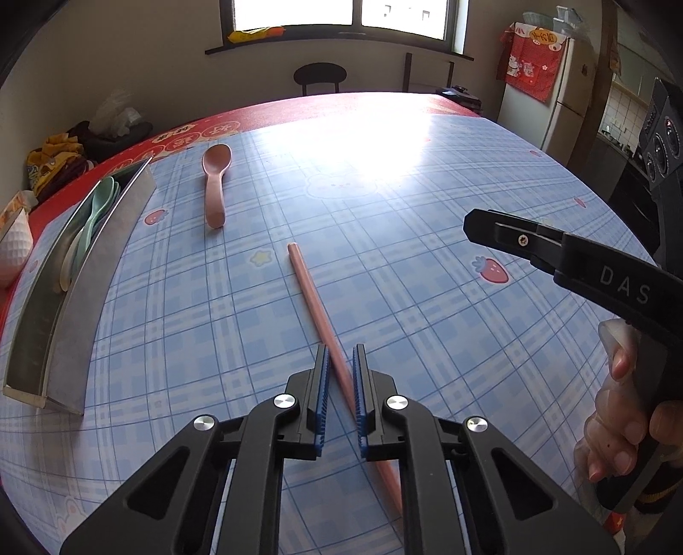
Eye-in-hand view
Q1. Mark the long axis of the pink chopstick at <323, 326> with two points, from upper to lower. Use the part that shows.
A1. <290, 242> and <358, 409>

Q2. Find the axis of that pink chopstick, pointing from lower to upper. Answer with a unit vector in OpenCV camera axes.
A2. x=-0.37, y=-0.74, z=0.56

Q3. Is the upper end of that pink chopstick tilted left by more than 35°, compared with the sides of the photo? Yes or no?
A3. no

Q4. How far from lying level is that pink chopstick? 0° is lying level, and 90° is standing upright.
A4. 2°

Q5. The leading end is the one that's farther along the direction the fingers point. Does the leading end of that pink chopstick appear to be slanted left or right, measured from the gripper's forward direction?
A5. left

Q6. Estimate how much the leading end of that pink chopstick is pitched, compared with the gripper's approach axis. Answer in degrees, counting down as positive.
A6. -39

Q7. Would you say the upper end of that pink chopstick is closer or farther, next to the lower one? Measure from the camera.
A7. farther

